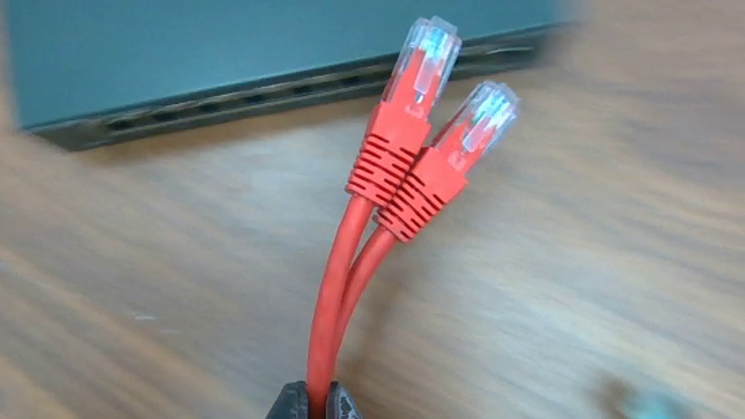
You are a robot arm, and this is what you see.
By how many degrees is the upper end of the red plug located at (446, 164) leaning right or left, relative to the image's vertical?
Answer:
Right by 38 degrees.
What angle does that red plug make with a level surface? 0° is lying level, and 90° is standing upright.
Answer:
6 degrees.
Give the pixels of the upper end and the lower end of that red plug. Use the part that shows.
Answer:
(506, 86) and (392, 234)
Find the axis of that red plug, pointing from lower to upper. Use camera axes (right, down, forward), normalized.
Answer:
(0.60, -0.80, 0.00)
